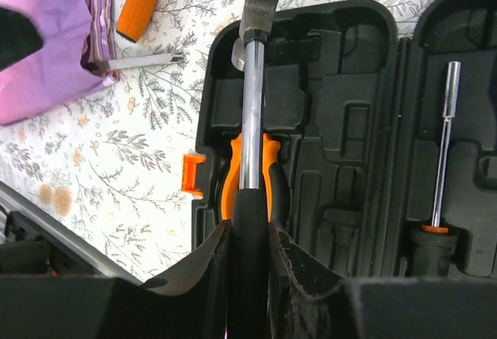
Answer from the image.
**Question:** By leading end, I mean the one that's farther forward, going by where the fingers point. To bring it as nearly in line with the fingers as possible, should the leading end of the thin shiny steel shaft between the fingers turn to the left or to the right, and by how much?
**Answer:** turn it 2° left

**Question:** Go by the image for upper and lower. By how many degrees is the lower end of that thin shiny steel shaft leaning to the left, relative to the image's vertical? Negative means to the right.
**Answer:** 2

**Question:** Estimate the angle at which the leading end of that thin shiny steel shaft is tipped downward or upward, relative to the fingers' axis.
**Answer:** 24° up

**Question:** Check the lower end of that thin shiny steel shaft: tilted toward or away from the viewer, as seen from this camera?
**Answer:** toward

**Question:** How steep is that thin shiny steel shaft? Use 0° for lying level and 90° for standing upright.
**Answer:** 17°

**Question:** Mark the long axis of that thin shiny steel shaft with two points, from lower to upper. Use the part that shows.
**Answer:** <250, 189> and <254, 40>

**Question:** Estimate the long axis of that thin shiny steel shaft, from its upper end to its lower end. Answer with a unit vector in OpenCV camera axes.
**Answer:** [-0.03, 0.94, -0.33]

